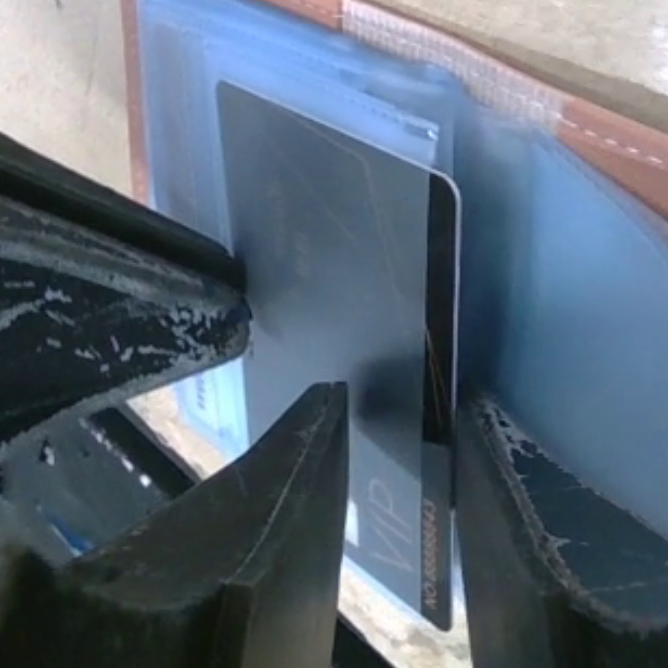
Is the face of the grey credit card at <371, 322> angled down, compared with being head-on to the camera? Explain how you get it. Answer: Normal (right, down, forward): [-0.69, 0.39, -0.61]
Result: yep
